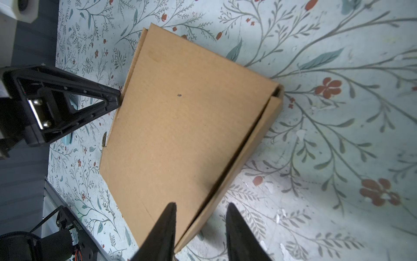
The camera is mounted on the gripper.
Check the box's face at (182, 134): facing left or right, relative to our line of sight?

Left

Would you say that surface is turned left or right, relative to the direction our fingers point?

Left

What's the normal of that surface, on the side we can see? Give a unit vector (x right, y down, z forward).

[-0.51, -0.01, -0.86]

